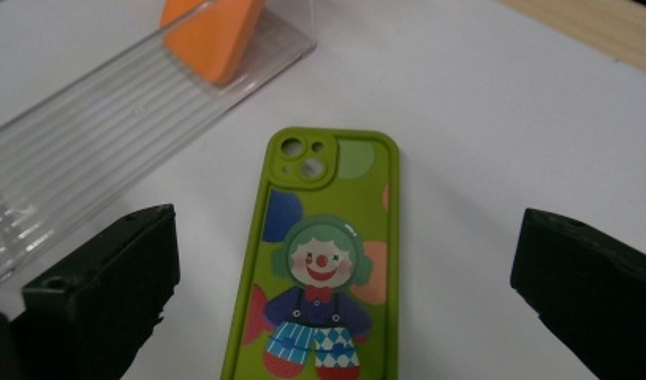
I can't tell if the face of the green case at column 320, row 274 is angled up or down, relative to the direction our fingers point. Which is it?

Up.

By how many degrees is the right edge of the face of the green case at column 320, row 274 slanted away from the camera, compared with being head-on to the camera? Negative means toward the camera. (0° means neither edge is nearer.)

-4

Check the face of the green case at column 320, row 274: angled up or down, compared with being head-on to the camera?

Up.

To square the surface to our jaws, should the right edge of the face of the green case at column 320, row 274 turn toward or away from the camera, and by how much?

Turn it away from the camera by 6 deg.

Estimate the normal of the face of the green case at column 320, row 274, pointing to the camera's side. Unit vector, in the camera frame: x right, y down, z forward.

[-0.06, -0.44, -0.89]

